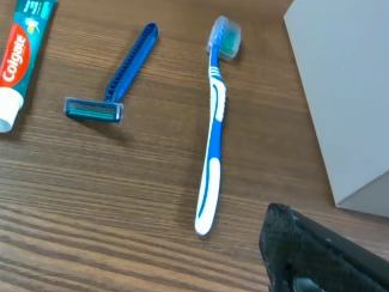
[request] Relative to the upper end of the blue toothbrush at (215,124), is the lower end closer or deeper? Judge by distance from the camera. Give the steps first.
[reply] Ends: lower (206,236); upper (222,17)
Axis, upper to lower (right, down, forward): [-0.10, 0.81, -0.58]
Result: Closer
